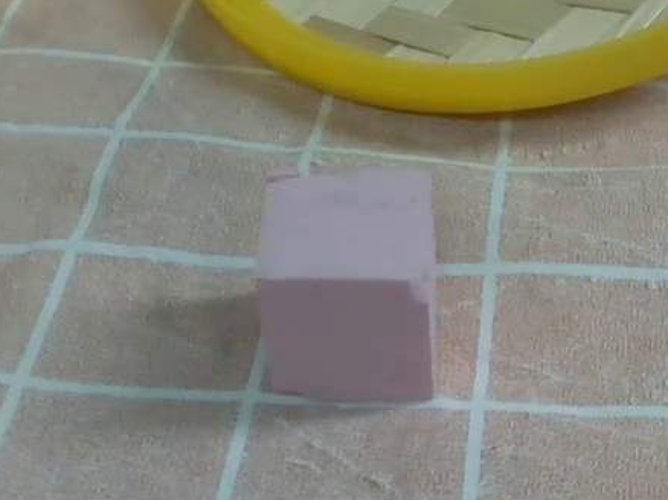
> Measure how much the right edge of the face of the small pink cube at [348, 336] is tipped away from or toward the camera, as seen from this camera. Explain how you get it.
Normal (right, down, forward): (-0.11, 0.66, -0.74)
Result: toward by 8°
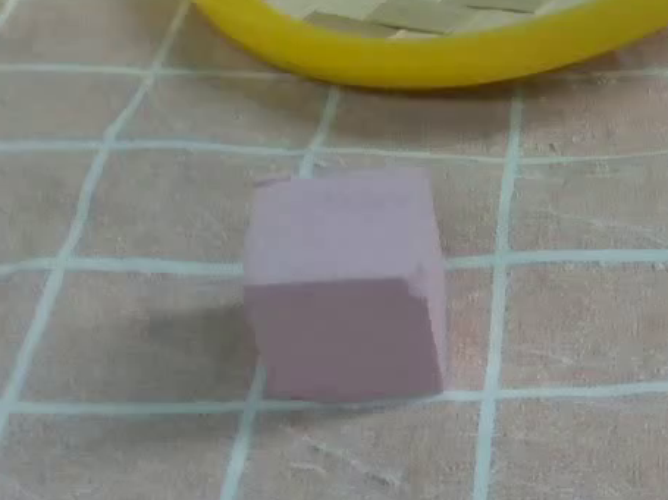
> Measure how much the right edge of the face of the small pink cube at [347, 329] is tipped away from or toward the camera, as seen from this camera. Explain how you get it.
Normal (right, down, forward): (-0.11, 0.68, -0.73)
Result: toward by 8°
